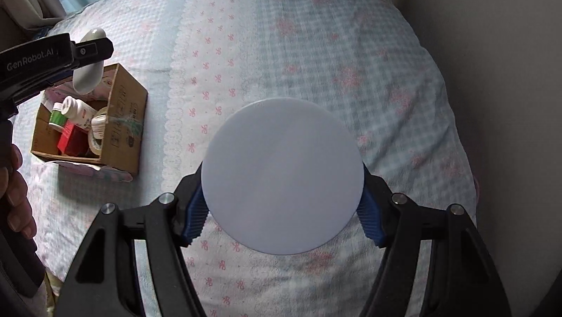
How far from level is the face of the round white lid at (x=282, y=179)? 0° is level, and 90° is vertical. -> 9 degrees
